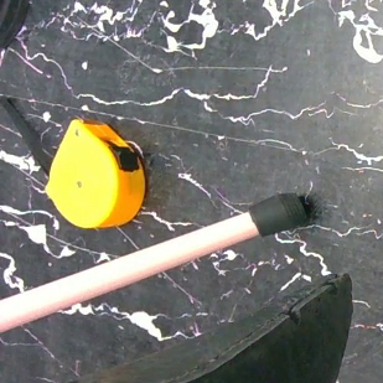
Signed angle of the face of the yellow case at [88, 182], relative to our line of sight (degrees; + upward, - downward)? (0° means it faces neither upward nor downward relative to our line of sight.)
-1
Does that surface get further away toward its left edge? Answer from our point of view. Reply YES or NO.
YES
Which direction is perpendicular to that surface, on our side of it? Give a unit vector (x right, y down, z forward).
(-0.72, 0.02, -0.69)
